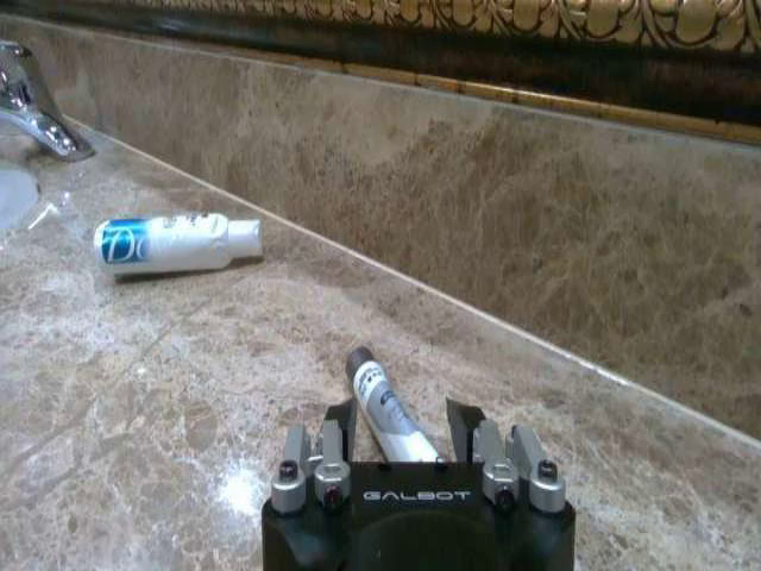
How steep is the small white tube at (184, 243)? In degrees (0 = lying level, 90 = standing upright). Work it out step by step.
Ends: left (94, 250); right (260, 238)
Axis, right to left (right, down, forward): [-0.98, 0.07, -0.20]
Up: [-0.61, 0.36, -0.71]
Result: 50 degrees.
